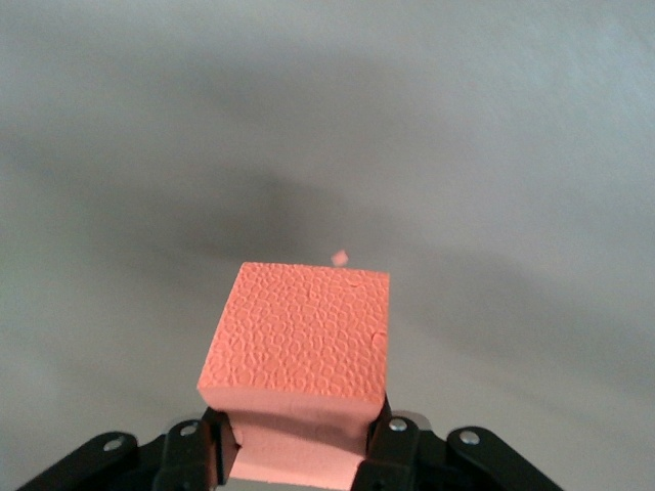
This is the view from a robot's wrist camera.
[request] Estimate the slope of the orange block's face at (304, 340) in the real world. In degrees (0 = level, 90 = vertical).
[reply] 77 degrees
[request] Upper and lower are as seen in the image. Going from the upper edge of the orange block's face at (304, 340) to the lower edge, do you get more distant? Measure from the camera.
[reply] nope
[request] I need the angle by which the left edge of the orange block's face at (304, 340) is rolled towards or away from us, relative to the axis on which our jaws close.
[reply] 3 degrees towards us
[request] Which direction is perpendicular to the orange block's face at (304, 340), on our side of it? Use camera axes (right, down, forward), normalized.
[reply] (0.04, -0.80, -0.60)
